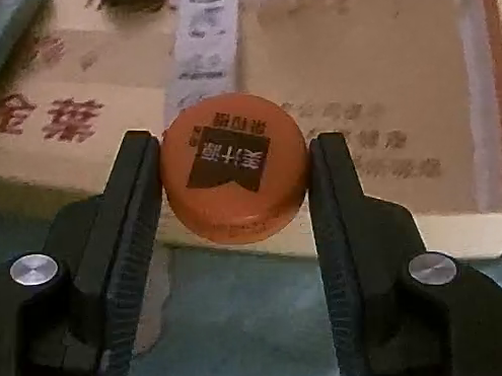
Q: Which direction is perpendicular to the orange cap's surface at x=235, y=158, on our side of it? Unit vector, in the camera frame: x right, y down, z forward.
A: [0.00, -0.36, -0.93]
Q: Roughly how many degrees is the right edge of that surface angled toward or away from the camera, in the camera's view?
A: Toward by 1 deg.
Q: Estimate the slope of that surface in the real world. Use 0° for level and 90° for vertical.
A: 9 deg.
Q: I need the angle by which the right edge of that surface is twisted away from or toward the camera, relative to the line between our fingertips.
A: Toward by 1 deg.
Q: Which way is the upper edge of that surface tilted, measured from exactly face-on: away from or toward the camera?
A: Away.
